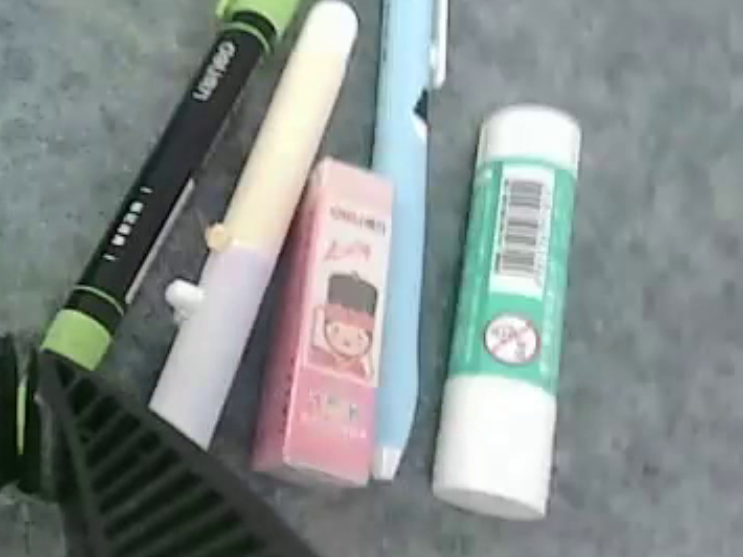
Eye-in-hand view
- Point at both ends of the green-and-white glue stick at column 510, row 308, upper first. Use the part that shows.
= column 534, row 105 and column 486, row 514
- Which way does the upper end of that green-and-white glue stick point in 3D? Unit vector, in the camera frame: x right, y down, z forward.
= [0.16, -0.92, 0.36]
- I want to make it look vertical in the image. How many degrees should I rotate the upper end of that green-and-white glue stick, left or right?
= Turn it 7 degrees left
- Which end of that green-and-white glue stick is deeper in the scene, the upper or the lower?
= Upper
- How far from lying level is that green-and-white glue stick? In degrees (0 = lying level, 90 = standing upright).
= 2 degrees
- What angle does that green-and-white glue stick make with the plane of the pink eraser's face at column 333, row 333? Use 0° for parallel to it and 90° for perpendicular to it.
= 2 degrees
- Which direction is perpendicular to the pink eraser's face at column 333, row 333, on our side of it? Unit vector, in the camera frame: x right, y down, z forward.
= [0.47, -0.28, -0.83]
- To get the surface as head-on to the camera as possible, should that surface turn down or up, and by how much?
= Turn it 15 degrees down
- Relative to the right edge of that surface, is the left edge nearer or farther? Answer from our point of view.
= Nearer
